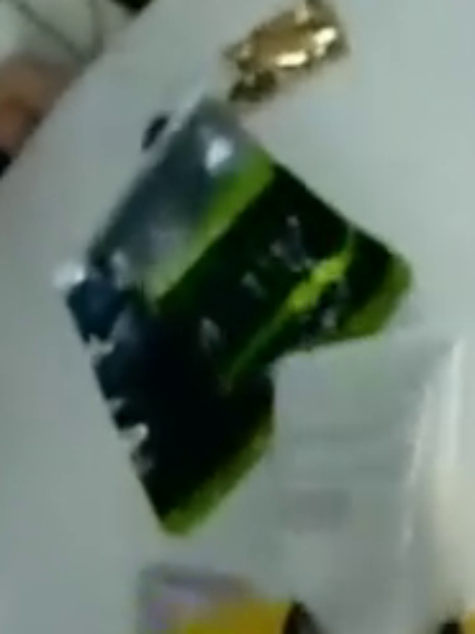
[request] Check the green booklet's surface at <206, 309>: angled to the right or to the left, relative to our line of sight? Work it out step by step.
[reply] Normal (right, down, forward): (-0.64, -0.33, -0.69)
Result: Left.
